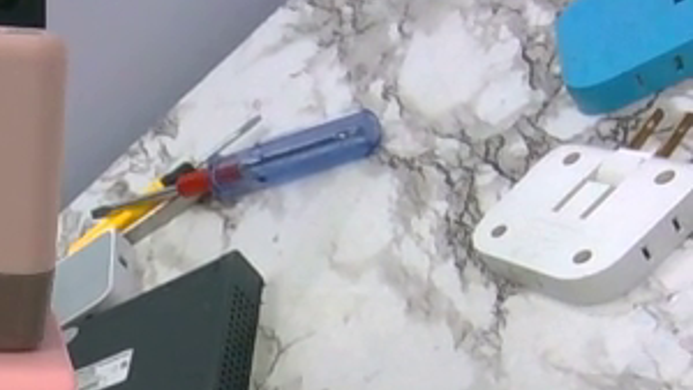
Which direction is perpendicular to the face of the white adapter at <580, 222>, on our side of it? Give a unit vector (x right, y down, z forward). x=-0.50, y=-0.66, z=-0.56
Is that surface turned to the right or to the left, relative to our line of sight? to the left
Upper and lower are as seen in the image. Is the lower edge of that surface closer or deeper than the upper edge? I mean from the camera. closer
